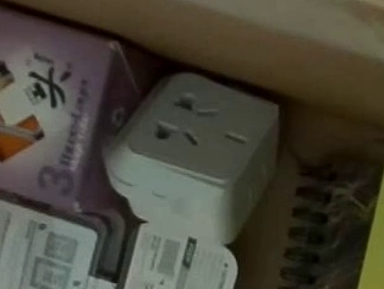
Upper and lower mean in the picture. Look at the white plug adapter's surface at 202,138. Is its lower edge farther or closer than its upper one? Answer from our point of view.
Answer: Closer.
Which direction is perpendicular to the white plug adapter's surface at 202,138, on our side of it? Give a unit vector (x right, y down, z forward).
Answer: [0.02, -0.67, -0.74]
